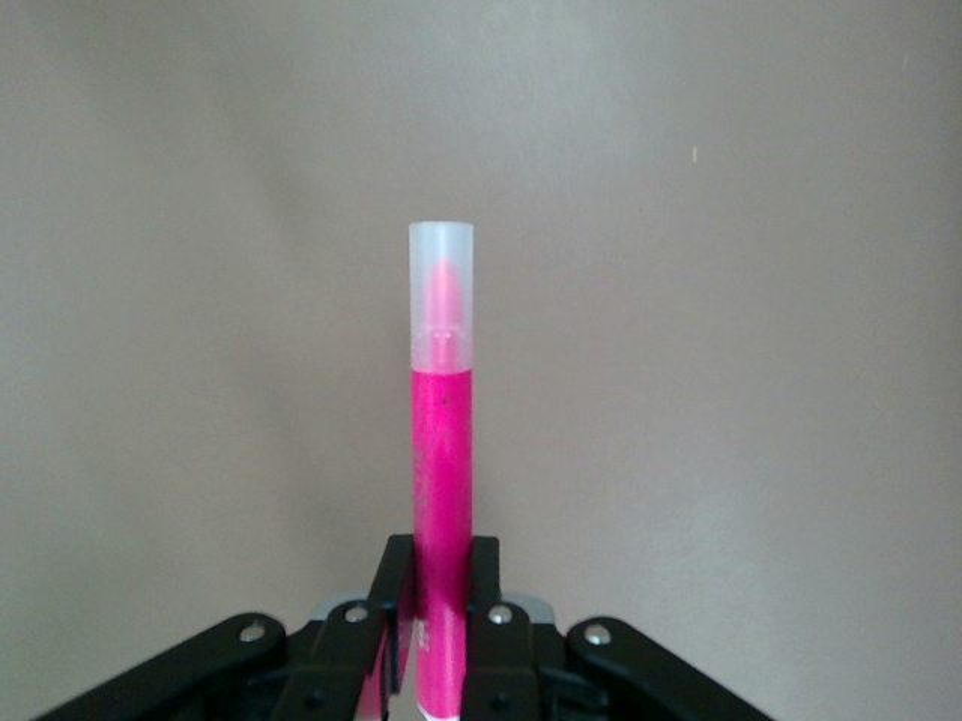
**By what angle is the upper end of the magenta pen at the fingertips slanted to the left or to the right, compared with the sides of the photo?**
right by 1 degree

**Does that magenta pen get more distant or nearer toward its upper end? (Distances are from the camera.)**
nearer

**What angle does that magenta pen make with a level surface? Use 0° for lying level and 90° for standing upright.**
5 degrees

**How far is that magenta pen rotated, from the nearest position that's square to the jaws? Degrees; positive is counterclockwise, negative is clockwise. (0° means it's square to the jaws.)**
-2

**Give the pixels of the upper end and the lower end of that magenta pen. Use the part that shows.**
[445, 222] and [438, 720]

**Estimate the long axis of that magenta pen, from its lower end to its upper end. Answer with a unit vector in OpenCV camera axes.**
(0.02, -0.99, -0.10)

